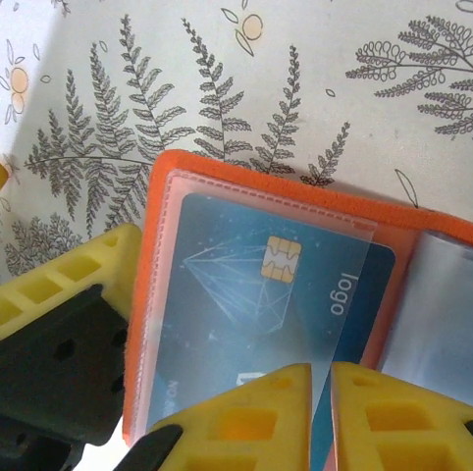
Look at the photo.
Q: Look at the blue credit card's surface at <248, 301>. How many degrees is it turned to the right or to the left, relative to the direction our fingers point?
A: Left by 11 degrees.
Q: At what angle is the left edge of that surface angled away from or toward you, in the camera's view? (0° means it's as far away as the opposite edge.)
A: Away by 21 degrees.
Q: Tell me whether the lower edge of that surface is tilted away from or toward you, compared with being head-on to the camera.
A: Away.
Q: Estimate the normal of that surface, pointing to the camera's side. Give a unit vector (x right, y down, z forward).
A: x=-0.38, y=0.19, z=-0.91
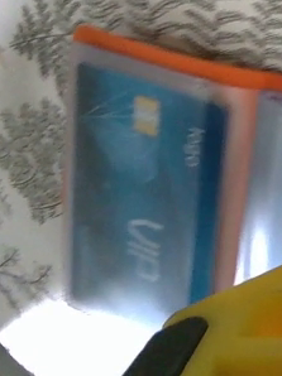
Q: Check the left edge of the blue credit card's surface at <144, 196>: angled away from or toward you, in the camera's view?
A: Away.
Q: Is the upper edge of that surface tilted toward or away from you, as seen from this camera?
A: Toward.
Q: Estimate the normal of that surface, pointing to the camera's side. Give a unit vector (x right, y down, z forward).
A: x=-0.67, y=0.34, z=-0.65
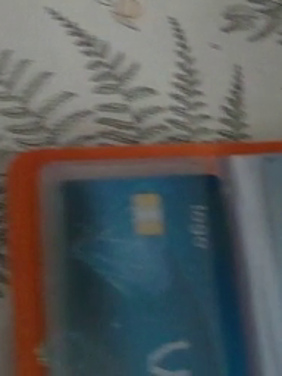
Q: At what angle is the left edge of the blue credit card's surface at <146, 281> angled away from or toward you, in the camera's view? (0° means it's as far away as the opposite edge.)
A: Toward by 31 degrees.
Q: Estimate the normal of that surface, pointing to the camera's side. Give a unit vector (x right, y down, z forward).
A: x=0.51, y=-0.06, z=-0.86
